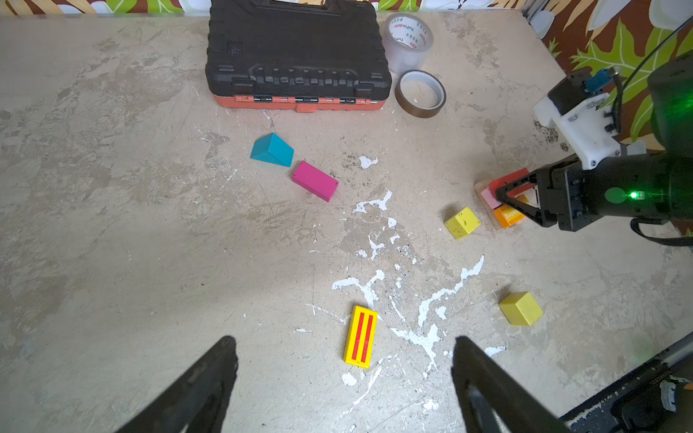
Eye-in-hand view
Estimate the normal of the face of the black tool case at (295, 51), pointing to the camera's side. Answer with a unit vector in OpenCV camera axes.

(0.17, -0.35, -0.92)

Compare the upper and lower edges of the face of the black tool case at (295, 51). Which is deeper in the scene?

Upper

